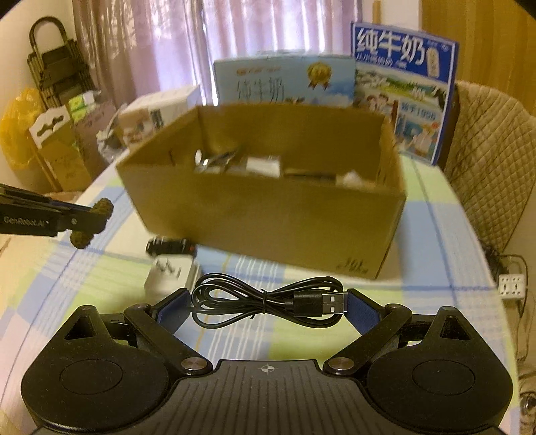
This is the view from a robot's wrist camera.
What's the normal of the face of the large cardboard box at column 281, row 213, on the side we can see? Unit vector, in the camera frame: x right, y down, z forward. [-0.31, 0.68, -0.67]
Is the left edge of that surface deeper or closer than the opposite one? deeper
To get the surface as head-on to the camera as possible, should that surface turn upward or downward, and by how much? turn it up by 44 deg
